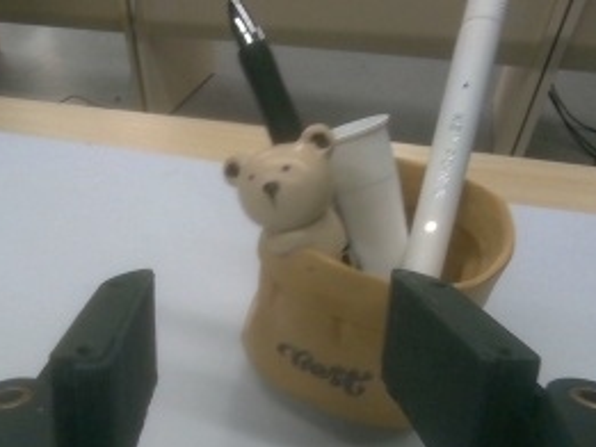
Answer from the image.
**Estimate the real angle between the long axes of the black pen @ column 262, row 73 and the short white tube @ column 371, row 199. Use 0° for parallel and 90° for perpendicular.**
13°

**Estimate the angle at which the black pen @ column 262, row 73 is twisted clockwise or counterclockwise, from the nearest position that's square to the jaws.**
counterclockwise by 25°

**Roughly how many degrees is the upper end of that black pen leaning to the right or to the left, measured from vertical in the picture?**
to the left by 23°

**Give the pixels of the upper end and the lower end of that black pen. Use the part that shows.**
column 230, row 0 and column 291, row 141

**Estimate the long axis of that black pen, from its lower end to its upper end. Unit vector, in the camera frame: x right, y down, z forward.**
(-0.40, -0.92, 0.00)

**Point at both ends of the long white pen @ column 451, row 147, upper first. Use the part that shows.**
column 487, row 0 and column 421, row 273

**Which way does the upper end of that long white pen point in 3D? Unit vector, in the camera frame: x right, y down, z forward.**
(0.23, -0.96, 0.14)

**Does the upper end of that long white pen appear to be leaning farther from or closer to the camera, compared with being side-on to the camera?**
farther from the camera

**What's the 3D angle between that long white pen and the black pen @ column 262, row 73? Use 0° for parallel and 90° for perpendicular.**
38°

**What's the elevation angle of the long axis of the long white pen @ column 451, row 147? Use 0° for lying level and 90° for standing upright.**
44°

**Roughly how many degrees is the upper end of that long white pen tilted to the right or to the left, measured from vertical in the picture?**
to the right by 14°

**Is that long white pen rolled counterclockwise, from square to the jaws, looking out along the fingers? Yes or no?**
no

